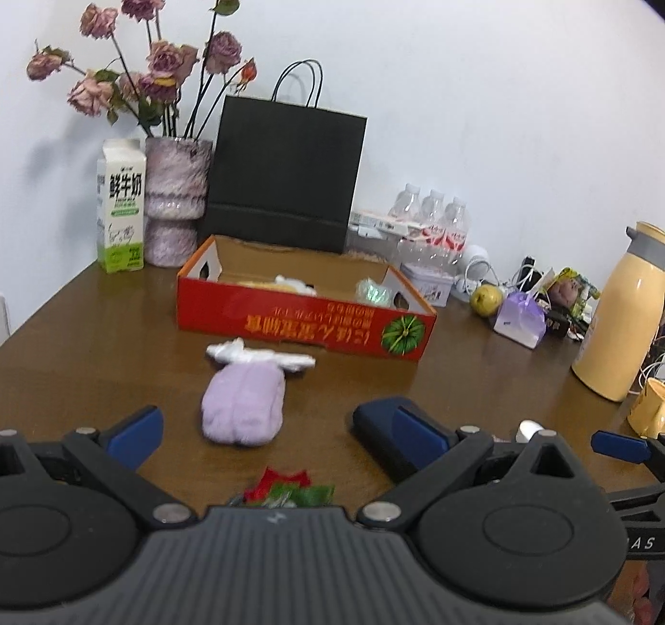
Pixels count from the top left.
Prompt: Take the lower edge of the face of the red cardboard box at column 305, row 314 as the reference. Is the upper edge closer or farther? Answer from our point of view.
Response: Closer.

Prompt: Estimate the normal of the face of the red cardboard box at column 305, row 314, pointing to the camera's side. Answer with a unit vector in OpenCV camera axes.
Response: (0.11, 0.44, -0.89)

